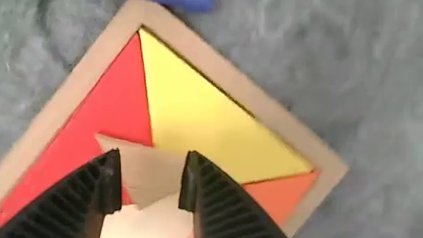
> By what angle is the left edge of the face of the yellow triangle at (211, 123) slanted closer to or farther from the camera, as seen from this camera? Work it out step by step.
Normal (right, down, forward): (0.32, 0.20, -0.93)
Result: 19° closer
